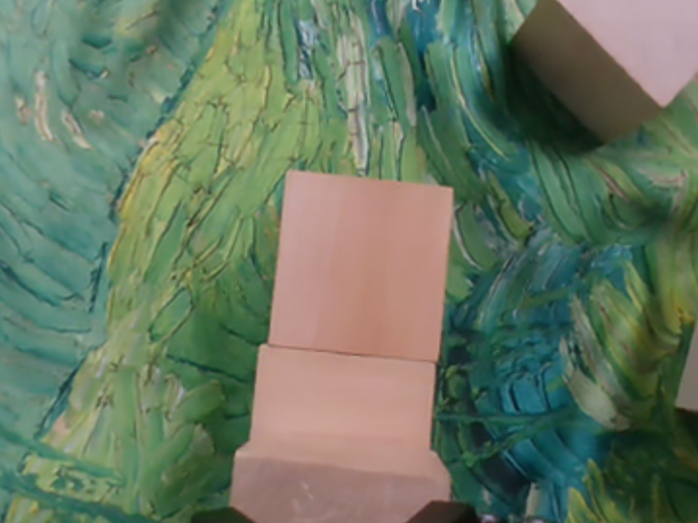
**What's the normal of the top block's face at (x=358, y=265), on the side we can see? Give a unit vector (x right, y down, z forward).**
x=0.06, y=-0.07, z=-1.00

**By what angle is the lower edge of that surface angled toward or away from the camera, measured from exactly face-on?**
Toward by 4°

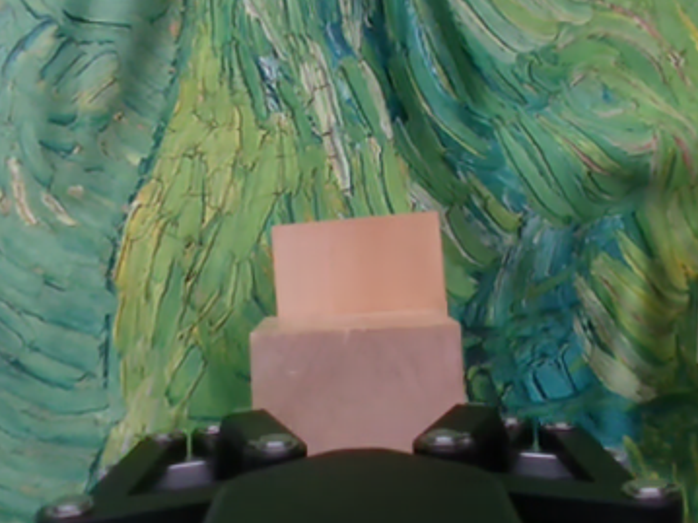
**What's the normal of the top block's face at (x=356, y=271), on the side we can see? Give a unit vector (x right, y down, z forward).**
x=-0.03, y=-0.14, z=-0.99

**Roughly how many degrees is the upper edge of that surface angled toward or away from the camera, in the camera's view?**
Away by 7°

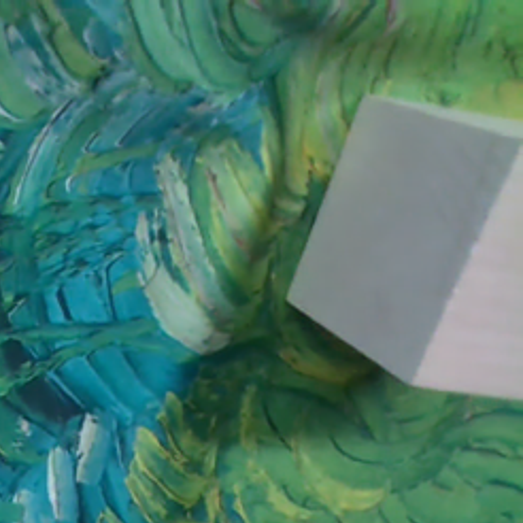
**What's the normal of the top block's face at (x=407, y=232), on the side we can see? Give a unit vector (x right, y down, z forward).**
x=-0.84, y=-0.15, z=-0.53

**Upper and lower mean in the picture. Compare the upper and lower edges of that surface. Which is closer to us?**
Lower

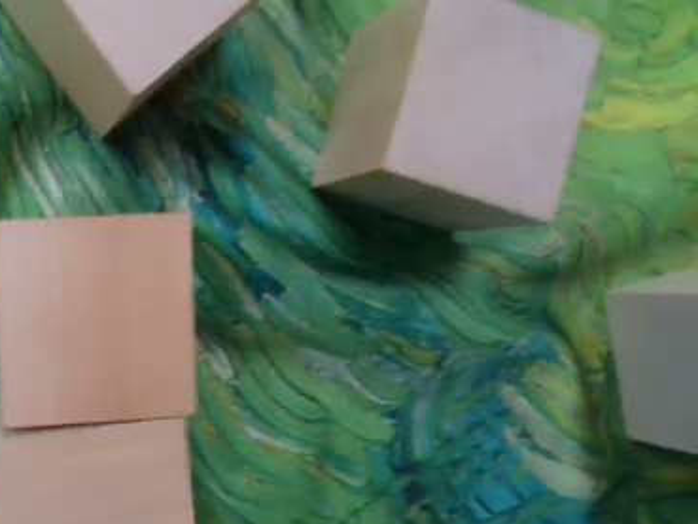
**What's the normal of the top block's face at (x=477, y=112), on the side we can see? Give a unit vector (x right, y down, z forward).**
x=0.40, y=0.00, z=-0.91

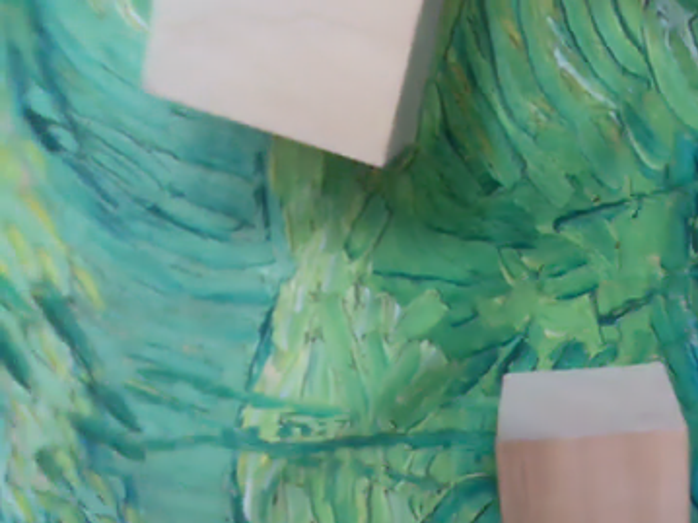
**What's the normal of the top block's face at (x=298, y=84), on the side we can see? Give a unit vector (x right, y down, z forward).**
x=-0.19, y=0.26, z=-0.95

